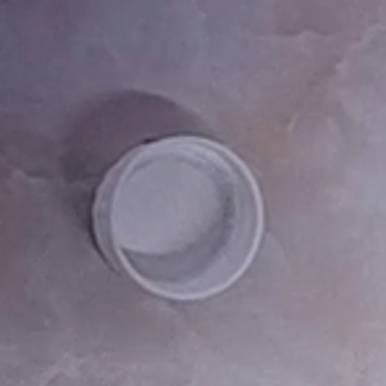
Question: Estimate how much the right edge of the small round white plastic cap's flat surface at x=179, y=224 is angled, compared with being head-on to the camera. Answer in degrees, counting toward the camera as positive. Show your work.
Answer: Normal (right, down, forward): x=0.32, y=0.07, z=-0.94
Result: -18

